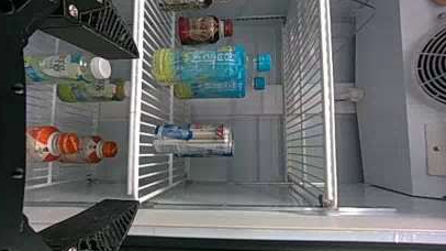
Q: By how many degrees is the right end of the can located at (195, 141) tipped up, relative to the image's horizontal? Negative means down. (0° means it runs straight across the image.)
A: -2
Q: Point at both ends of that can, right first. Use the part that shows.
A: (234, 143) and (154, 139)
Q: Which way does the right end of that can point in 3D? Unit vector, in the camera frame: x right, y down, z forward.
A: (1.00, 0.04, -0.04)
